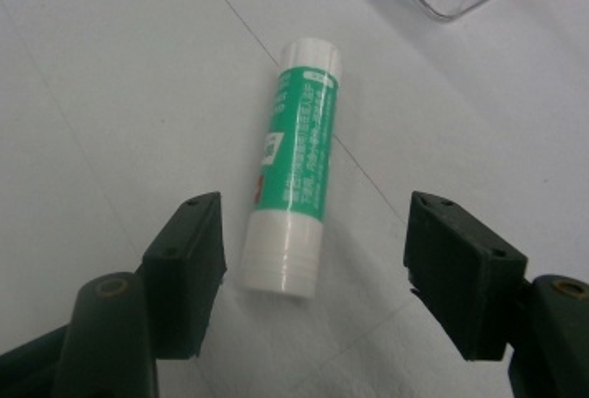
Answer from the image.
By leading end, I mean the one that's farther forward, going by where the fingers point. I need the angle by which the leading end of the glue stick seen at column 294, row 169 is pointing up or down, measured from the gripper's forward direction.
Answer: up by 54 deg
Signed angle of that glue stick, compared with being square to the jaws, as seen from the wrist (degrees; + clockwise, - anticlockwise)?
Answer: 10
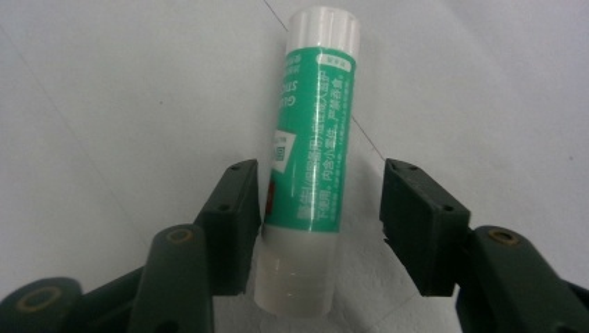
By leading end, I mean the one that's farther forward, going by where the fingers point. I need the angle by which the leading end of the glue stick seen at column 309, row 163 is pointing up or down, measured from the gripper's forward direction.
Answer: up by 68 deg
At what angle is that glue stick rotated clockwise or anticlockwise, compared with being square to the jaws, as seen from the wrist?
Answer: clockwise by 7 deg
